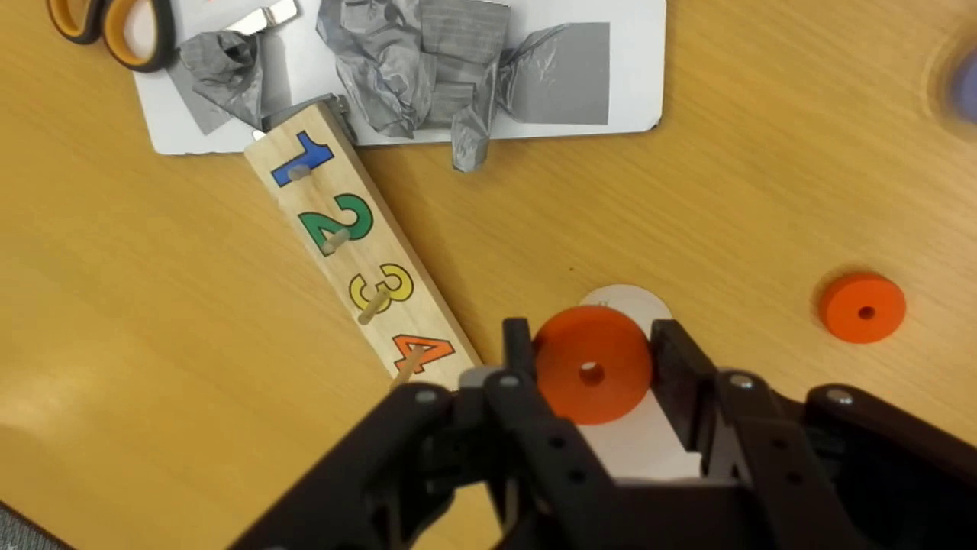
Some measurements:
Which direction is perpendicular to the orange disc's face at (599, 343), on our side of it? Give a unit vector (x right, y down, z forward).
(0.03, 0.23, -0.97)
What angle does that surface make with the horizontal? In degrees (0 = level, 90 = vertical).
15 degrees
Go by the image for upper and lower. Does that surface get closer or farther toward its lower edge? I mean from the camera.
farther
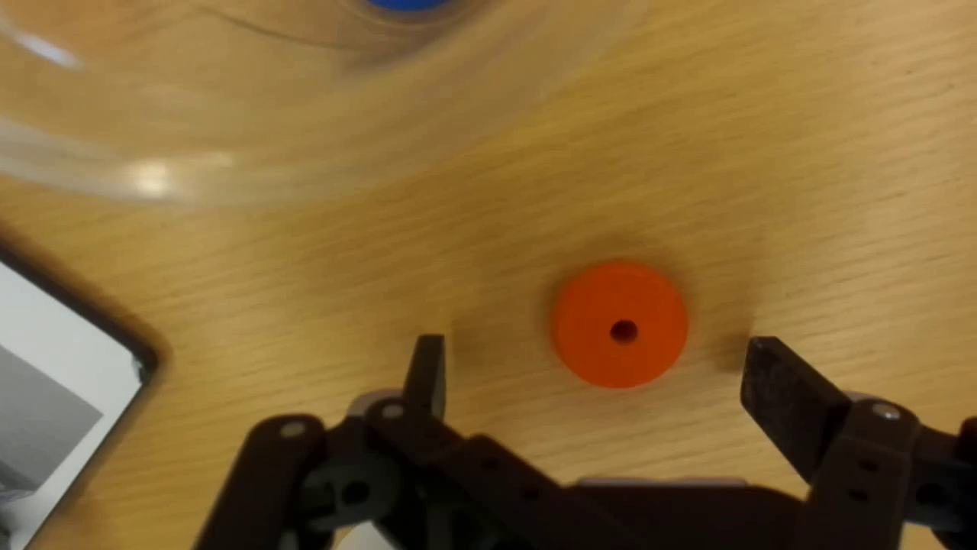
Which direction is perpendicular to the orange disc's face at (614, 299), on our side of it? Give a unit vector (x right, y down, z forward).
(-0.06, 0.28, -0.96)
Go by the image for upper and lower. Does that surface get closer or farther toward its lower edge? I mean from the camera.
farther
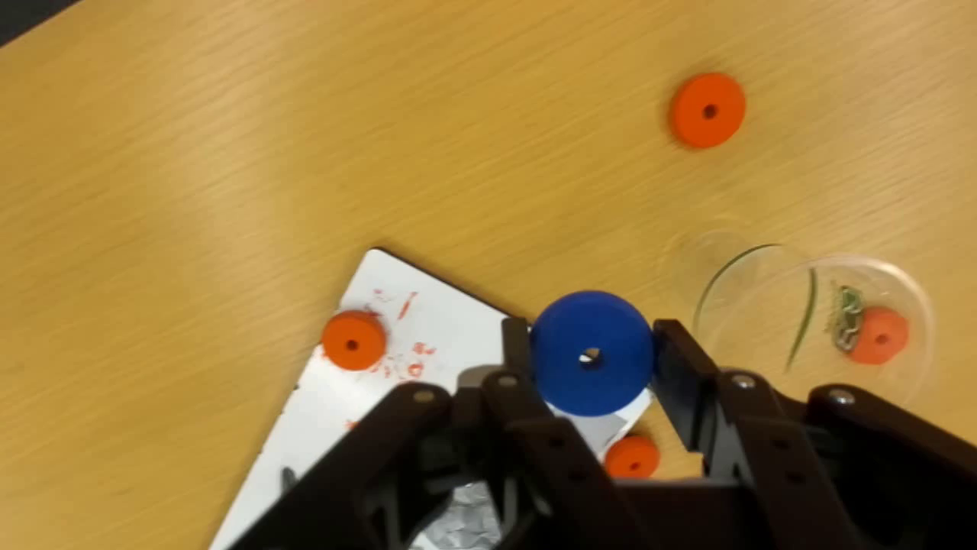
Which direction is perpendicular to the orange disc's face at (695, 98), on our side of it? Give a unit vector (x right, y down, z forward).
(-0.04, 0.39, -0.92)
